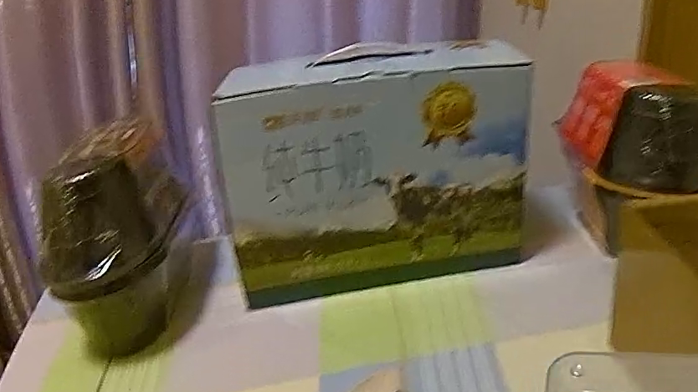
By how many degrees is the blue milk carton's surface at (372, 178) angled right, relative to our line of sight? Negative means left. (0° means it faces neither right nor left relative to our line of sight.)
5
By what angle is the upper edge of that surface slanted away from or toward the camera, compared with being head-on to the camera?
toward the camera by 21°
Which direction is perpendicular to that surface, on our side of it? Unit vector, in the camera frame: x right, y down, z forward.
(0.05, 0.38, -0.92)
